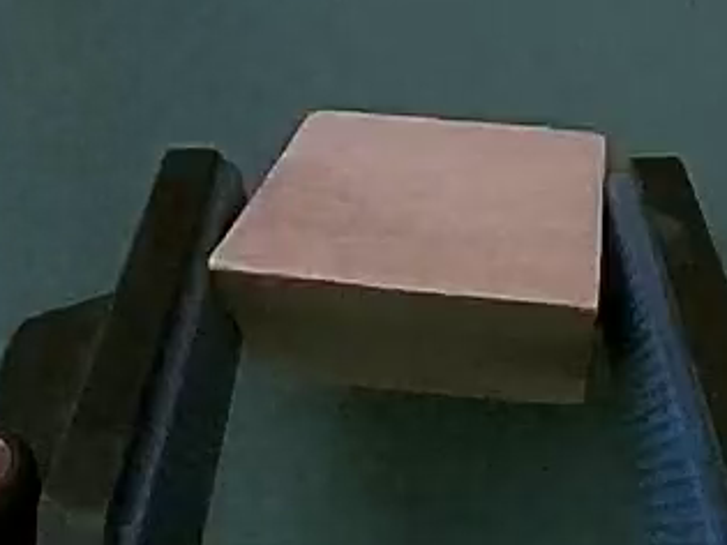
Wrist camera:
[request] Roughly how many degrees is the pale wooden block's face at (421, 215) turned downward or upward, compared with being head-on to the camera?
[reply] Upward by 54 degrees
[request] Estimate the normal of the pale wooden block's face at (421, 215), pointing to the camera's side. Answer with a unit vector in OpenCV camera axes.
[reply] (0.05, -0.78, -0.62)
